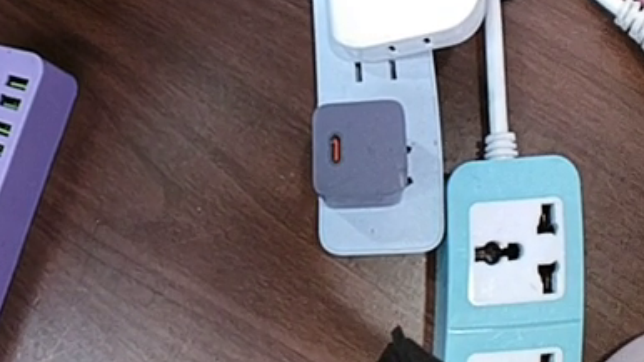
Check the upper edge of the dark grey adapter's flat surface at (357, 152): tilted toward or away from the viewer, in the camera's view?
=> away
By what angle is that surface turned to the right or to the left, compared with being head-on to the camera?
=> left by 3 deg
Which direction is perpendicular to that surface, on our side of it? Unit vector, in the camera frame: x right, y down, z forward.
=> [-0.11, -0.17, -0.98]
